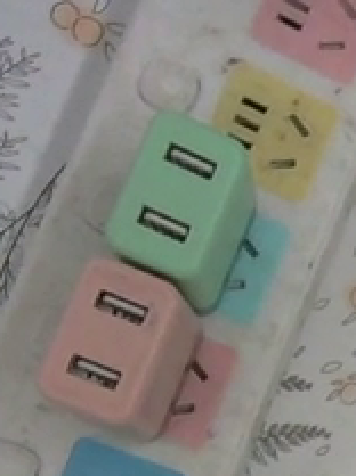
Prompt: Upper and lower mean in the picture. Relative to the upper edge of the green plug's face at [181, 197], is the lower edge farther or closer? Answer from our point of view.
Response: closer

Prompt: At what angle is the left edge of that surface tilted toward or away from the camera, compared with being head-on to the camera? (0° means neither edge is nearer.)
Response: 6° away from the camera

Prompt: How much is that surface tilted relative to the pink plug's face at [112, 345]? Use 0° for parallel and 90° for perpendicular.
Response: 0°

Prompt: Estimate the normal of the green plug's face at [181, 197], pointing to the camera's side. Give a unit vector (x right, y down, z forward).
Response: (-0.11, -0.28, -0.95)

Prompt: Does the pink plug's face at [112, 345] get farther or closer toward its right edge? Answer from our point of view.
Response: closer

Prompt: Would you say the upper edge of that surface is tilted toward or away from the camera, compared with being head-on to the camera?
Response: away from the camera

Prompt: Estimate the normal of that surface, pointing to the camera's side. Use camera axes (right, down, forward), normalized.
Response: (-0.12, -0.28, -0.95)

